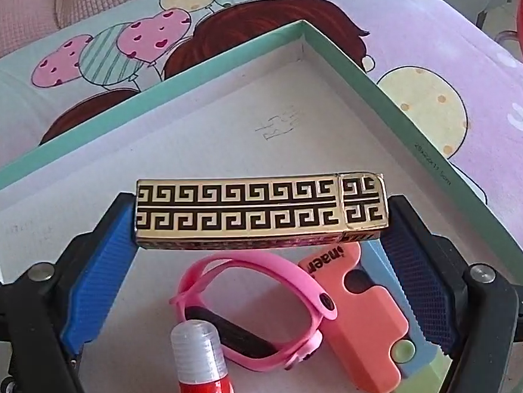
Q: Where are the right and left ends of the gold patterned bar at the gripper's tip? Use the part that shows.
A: 387,205 and 134,213
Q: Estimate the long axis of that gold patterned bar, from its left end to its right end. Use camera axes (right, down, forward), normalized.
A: [1.00, -0.03, 0.01]
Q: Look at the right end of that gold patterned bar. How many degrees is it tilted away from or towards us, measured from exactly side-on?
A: 0°
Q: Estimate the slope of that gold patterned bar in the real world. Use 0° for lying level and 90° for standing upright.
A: 6°
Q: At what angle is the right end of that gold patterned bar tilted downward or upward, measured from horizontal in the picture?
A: 2° up
